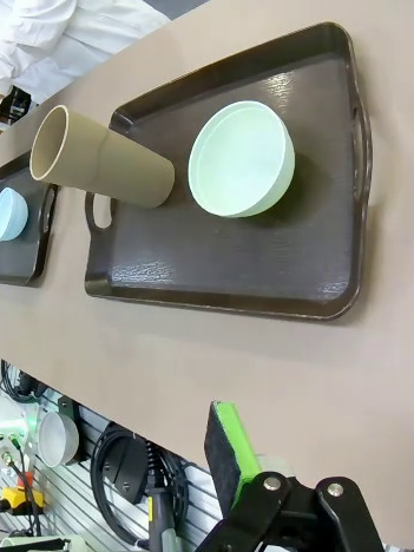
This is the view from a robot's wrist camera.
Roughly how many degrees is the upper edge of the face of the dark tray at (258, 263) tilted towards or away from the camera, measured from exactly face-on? away by 14°
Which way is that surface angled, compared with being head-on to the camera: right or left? left
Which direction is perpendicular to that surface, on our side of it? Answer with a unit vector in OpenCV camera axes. [-0.65, -0.17, -0.74]
